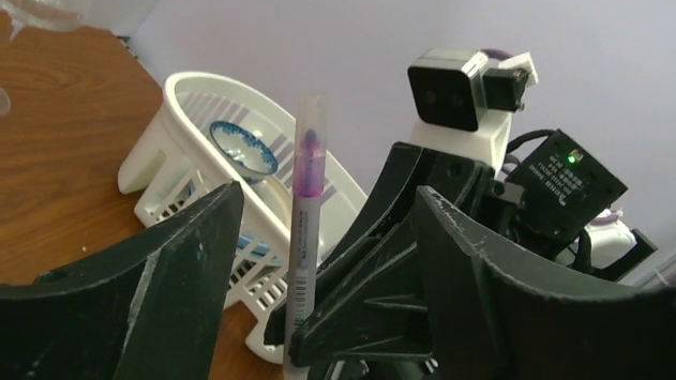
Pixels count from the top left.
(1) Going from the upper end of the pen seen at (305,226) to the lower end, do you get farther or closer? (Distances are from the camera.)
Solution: Farther
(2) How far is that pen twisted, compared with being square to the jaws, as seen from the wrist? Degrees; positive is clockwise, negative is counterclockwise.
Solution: 7
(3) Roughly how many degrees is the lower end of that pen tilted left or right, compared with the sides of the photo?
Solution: 5 degrees left
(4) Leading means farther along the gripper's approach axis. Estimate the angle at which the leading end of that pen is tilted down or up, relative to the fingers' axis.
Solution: 49 degrees up
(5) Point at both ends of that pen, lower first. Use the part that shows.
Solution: (291,379) and (316,94)
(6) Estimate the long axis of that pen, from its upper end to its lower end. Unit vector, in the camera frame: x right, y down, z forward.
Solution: (-0.09, 0.96, 0.28)
